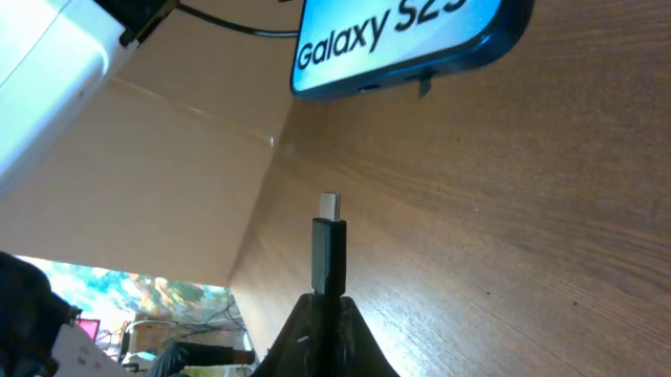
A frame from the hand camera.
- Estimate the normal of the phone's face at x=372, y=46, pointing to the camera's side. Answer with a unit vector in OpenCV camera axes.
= x=-0.76, y=-0.15, z=-0.63
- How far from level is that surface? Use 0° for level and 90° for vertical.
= 10 deg.
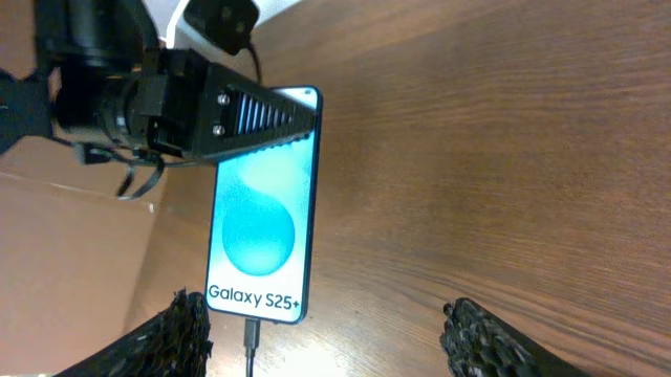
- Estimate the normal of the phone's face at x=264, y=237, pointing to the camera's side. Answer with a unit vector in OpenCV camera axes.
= x=-0.26, y=-0.08, z=-0.96
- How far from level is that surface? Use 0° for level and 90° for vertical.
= 32 deg.
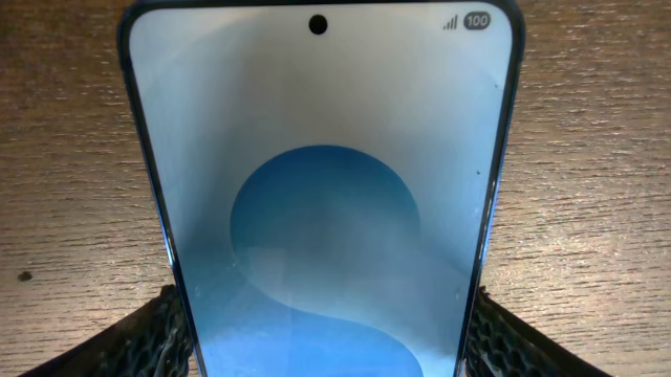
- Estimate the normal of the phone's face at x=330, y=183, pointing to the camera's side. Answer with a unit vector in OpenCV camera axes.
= x=0.00, y=0.38, z=-0.92
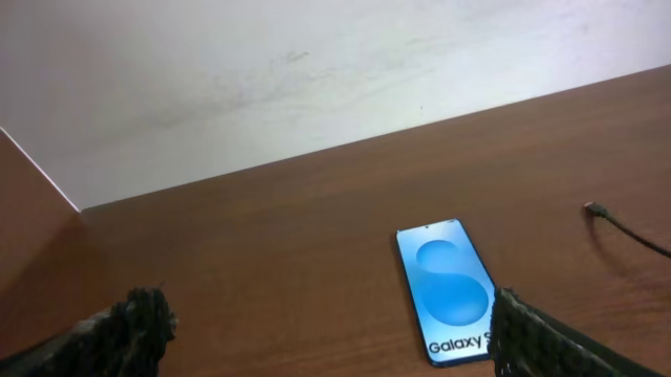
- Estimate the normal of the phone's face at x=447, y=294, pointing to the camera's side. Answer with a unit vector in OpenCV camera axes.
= x=-0.26, y=-0.80, z=-0.54
